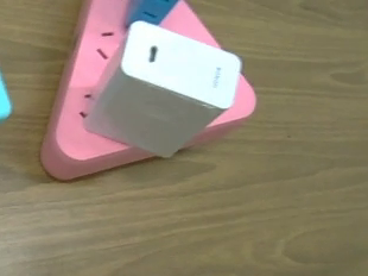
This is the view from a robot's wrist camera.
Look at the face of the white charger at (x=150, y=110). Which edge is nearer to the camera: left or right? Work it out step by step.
Normal (right, down, forward): [-0.12, 0.85, -0.51]
Result: right

